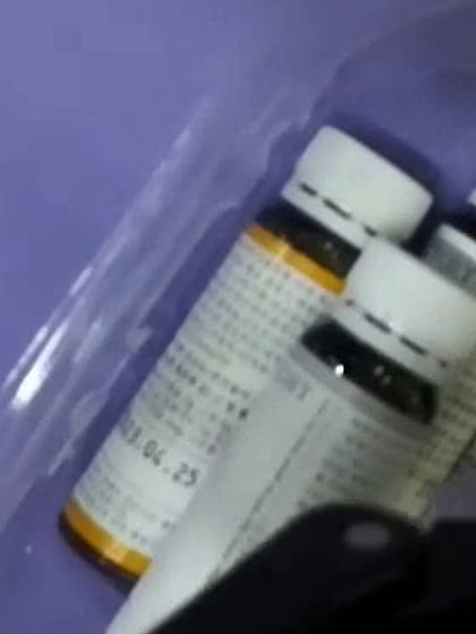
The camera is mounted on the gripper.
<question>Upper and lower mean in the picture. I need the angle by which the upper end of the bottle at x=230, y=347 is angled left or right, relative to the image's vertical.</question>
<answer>Right by 34°.</answer>
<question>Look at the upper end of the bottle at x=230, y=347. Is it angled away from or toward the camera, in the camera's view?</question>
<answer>Toward.</answer>
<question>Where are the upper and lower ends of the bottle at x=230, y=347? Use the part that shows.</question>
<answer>x=367, y=146 and x=87, y=559</answer>
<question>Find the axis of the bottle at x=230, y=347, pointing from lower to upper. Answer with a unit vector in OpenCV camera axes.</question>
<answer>(0.55, -0.83, -0.12)</answer>
